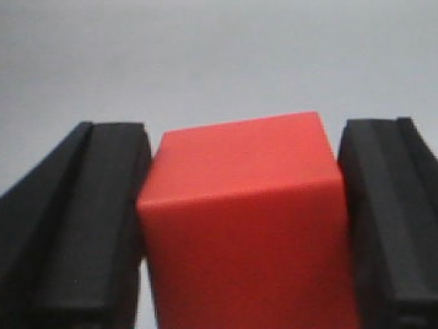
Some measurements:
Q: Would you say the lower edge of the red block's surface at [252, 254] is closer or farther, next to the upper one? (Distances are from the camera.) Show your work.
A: Normal (right, down, forward): (0.04, 0.49, -0.87)
Result: Farther.
